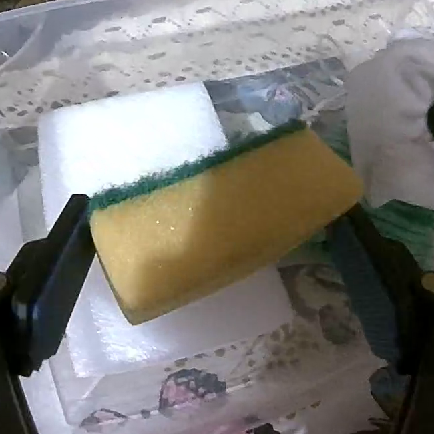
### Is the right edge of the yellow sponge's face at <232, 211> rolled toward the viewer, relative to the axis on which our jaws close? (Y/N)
N

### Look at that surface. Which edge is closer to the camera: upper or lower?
the lower edge

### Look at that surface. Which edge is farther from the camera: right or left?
the right edge

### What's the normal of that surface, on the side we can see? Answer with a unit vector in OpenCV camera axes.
(0.19, -0.27, -0.94)

